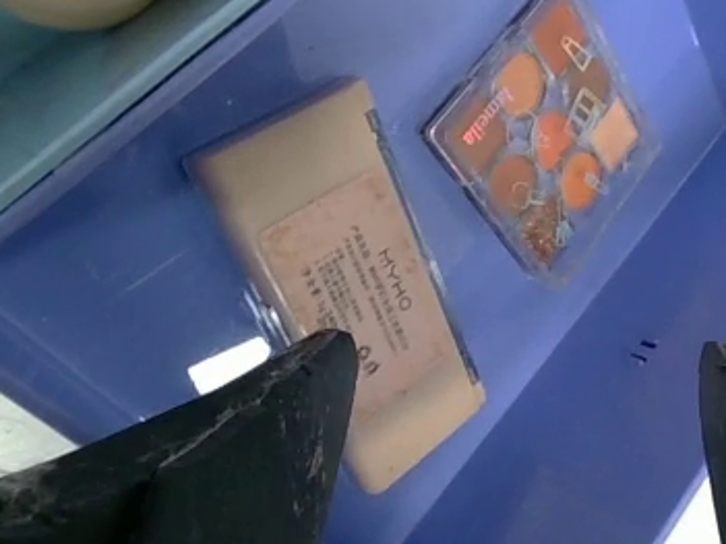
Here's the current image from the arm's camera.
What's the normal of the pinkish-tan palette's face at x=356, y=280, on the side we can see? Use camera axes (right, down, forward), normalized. x=0.52, y=0.21, z=-0.83
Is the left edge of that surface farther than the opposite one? No.
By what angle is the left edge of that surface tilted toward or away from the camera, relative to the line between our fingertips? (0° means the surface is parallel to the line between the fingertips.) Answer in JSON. {"direction": "toward", "degrees": 45}
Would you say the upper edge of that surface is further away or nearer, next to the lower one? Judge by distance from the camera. Nearer.
